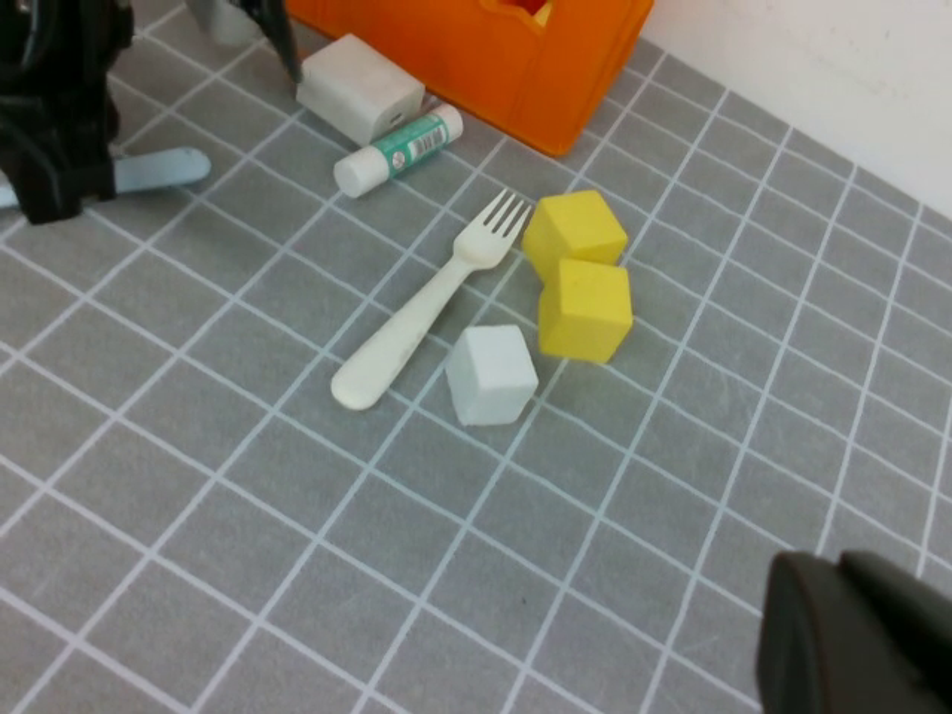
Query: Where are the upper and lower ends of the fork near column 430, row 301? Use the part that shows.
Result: column 521, row 199 and column 340, row 403
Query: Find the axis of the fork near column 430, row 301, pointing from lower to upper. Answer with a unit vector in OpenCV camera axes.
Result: x=0.47, y=-0.61, z=0.64
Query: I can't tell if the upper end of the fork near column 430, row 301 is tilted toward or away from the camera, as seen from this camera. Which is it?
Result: Away
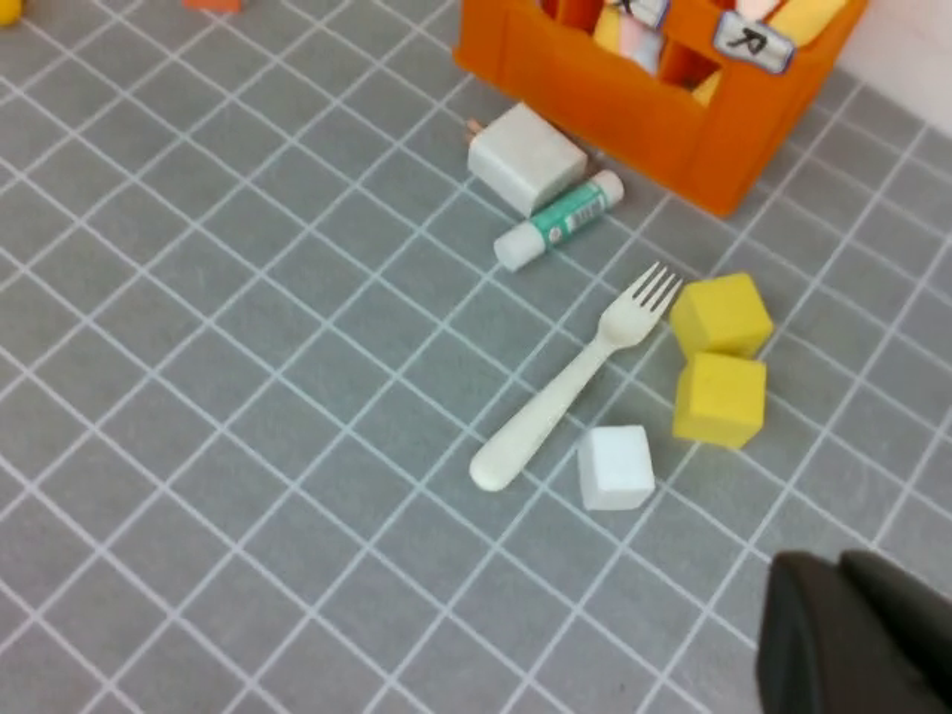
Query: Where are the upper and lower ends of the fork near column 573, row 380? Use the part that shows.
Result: column 671, row 271 and column 478, row 485
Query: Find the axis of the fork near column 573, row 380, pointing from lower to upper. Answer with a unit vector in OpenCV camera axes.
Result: x=0.64, y=-0.65, z=0.42
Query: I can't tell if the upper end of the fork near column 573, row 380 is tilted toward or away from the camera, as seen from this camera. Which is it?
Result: Away
